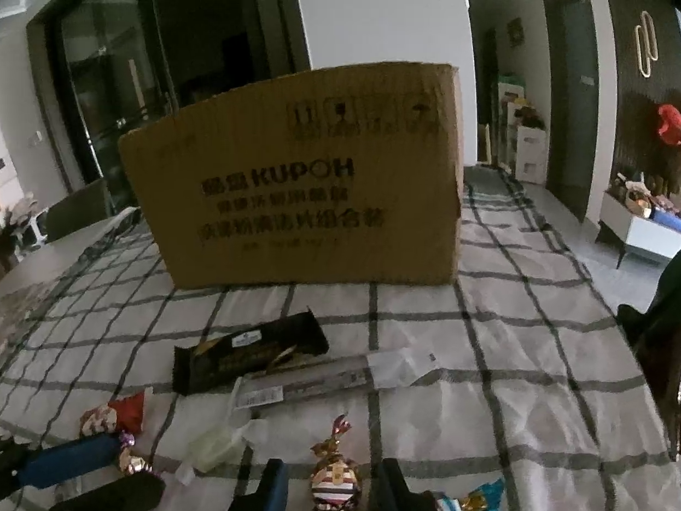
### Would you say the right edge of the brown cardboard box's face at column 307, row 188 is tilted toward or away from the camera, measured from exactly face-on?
Toward the camera.

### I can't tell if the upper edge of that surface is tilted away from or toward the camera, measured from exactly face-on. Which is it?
Toward the camera.

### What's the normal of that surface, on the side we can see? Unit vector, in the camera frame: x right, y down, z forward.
(-0.19, 0.51, -0.84)

